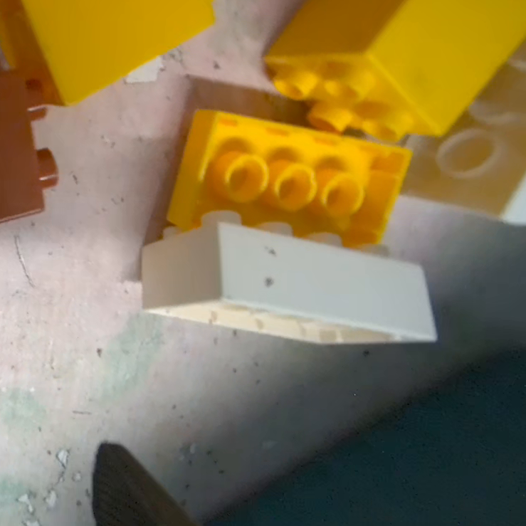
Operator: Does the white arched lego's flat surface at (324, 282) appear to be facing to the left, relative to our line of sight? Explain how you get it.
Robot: Normal (right, down, forward): (0.70, -0.07, -0.71)
Result: nope
